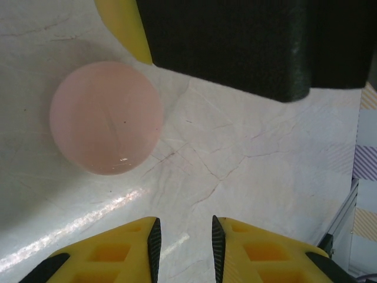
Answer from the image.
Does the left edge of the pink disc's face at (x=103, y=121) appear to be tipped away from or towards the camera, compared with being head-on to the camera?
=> towards
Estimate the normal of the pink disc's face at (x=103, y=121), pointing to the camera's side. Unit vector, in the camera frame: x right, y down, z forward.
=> (0.68, 0.14, -0.72)
